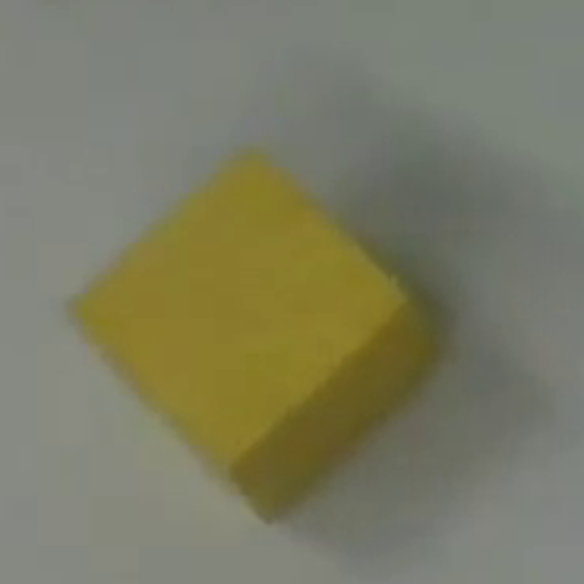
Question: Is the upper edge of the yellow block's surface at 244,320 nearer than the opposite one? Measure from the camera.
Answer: nope

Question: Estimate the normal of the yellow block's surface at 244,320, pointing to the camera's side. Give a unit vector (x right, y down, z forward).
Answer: (-0.14, -0.26, -0.96)

